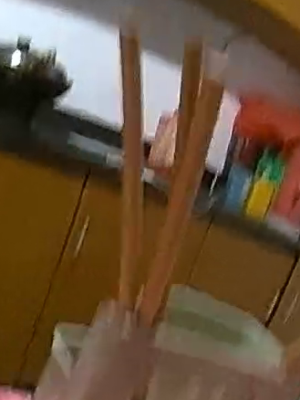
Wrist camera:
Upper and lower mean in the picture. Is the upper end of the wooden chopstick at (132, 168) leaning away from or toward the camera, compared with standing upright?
Toward.
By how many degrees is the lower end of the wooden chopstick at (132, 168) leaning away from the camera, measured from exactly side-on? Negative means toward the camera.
19
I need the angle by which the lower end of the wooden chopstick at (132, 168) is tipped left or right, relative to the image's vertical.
Left by 1 degree.
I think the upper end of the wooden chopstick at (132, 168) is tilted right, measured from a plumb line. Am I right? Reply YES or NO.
NO
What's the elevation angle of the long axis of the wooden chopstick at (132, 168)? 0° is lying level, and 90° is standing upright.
66 degrees.
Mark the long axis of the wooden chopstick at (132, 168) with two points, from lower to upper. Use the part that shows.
(125, 309) and (129, 29)
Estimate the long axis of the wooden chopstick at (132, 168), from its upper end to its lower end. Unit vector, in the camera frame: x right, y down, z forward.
[-0.08, 0.93, 0.36]
